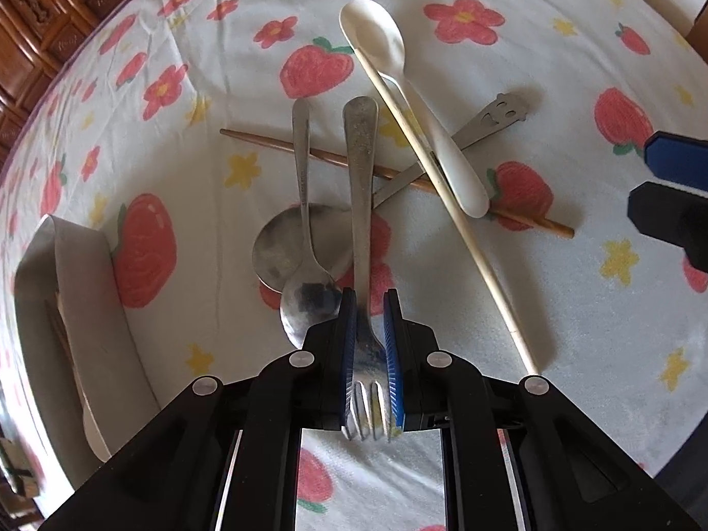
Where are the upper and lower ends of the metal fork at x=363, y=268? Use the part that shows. x=356, y=96 and x=372, y=439
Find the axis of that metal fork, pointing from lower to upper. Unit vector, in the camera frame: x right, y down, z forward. x=-0.04, y=-1.00, z=0.08
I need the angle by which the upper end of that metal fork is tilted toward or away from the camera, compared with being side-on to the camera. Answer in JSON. {"direction": "away", "degrees": 5}
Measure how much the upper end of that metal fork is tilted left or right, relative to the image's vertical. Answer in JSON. {"direction": "left", "degrees": 3}
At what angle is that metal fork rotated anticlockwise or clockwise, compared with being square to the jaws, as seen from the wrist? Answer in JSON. {"direction": "anticlockwise", "degrees": 3}
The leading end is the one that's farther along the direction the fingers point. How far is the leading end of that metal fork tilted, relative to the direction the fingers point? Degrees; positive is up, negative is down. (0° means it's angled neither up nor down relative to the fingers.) 62
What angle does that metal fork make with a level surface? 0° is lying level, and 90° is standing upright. 3 deg
